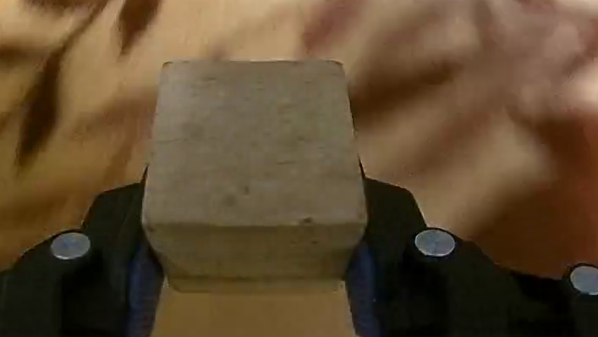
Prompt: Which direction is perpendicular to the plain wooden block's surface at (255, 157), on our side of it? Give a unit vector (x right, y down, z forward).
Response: (0.01, -0.49, -0.87)

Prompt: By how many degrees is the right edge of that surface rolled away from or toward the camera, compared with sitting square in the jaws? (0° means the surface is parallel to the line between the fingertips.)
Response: 3 degrees toward the camera

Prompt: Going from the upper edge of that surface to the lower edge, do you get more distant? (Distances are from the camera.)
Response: no

